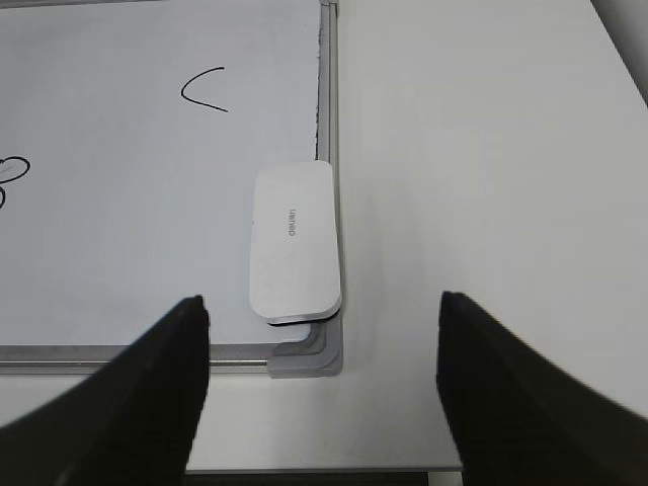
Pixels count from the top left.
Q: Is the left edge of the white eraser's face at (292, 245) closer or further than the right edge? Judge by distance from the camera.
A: further
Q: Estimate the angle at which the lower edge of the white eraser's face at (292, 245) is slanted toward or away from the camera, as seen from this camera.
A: toward by 36°
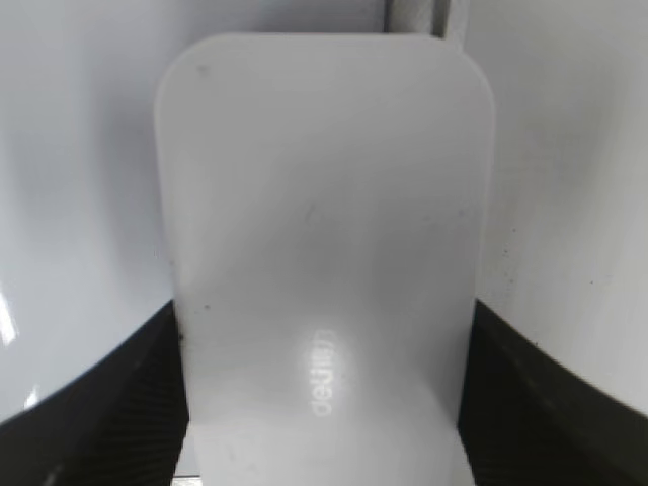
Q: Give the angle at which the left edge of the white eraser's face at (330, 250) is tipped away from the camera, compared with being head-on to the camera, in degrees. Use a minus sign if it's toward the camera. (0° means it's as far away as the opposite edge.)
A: -1
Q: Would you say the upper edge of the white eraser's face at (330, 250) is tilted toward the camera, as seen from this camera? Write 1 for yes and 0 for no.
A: 1
